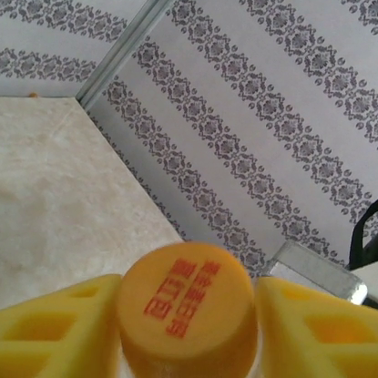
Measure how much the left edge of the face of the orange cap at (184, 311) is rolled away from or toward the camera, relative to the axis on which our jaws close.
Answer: Away by 4°.
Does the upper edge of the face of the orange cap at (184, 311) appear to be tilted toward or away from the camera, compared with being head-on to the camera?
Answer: Away.
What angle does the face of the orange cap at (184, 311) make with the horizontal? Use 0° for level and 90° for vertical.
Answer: 45°.
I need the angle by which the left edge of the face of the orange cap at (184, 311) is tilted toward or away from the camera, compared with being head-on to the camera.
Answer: Away by 5°.
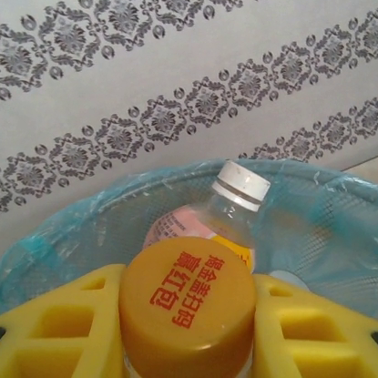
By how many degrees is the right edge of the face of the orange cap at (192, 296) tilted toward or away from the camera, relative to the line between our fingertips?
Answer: Away by 2°.
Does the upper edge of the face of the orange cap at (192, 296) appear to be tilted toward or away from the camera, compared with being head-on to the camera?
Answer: Away.
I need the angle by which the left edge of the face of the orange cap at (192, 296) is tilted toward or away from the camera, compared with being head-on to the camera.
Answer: Toward by 3°.
